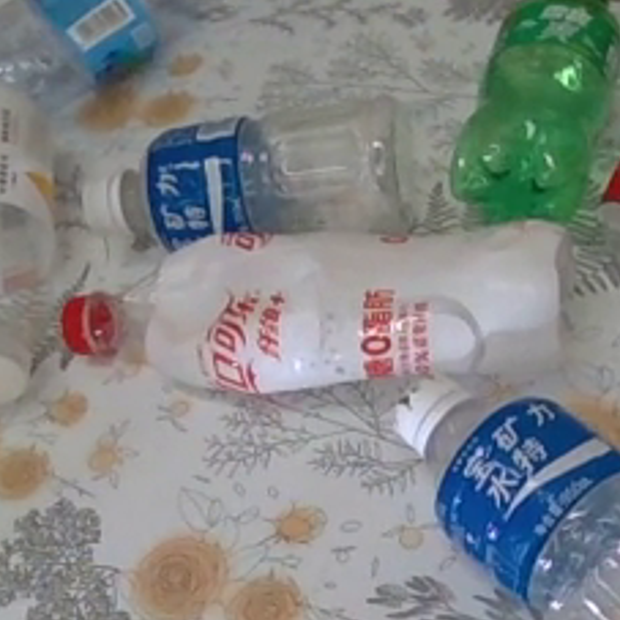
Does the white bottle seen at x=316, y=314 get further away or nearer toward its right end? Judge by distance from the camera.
nearer
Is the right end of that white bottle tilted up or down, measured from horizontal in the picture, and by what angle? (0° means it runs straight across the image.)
5° up
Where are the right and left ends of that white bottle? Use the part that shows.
x=574, y=289 and x=62, y=338
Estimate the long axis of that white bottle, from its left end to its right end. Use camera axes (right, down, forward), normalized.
[0.92, -0.09, -0.38]
